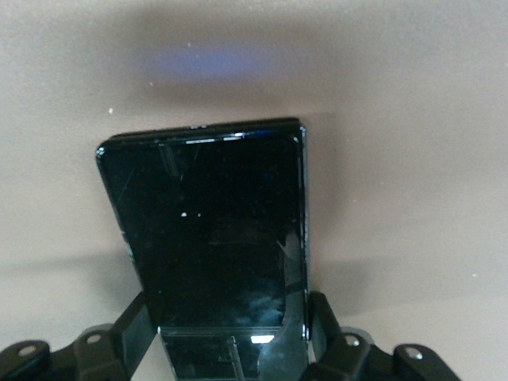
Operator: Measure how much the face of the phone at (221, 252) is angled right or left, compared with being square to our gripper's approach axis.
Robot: left by 2°
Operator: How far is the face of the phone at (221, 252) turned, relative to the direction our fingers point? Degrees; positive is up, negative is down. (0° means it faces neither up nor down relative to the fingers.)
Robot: -19
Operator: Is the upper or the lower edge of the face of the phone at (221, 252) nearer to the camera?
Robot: the upper edge
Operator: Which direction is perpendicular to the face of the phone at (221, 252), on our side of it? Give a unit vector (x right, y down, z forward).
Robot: (-0.03, 0.43, -0.90)
